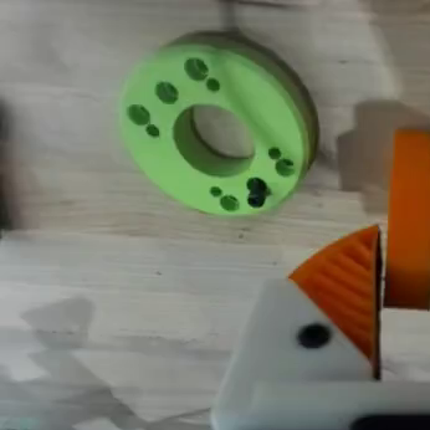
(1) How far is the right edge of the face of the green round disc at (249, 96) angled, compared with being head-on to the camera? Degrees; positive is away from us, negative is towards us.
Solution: -18
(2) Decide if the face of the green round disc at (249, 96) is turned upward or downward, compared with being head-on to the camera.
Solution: downward
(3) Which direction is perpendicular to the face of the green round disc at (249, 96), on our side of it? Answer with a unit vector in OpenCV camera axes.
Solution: [-0.33, 0.55, -0.76]
